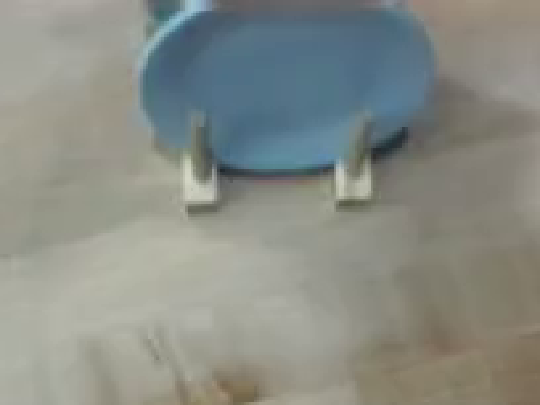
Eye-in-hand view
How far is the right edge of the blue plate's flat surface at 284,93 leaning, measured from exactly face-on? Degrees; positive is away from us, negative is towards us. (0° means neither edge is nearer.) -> 4
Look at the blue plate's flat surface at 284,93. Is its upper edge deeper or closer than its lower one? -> Closer.
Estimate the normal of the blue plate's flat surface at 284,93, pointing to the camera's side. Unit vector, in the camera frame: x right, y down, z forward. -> x=0.04, y=0.87, z=-0.49
